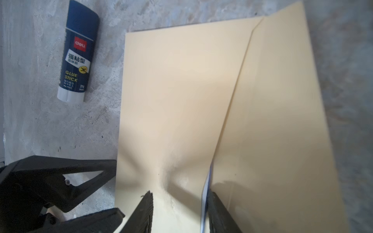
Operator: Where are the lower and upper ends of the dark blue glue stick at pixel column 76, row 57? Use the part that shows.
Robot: column 69, row 102 and column 85, row 6
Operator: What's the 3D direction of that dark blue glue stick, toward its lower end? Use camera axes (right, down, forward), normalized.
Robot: [-0.40, 0.90, 0.18]
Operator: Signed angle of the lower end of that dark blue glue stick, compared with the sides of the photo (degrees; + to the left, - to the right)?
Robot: 10
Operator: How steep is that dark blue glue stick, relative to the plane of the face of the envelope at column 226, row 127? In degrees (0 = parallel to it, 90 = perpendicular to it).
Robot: 0°.
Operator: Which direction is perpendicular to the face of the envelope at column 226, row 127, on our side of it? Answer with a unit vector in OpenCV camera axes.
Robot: [-0.41, 0.00, -0.91]
